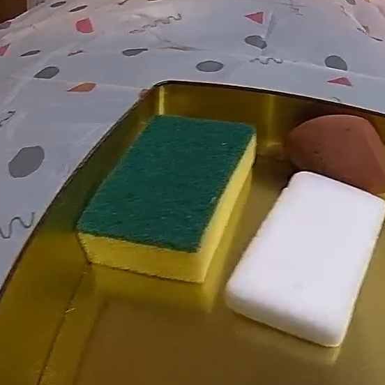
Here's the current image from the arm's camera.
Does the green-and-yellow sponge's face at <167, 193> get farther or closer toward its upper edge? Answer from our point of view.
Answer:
farther
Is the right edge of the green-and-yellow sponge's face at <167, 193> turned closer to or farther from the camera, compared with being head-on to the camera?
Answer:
closer
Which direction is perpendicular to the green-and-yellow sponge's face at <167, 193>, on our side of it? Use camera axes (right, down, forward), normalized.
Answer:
x=-0.08, y=-0.72, z=-0.69
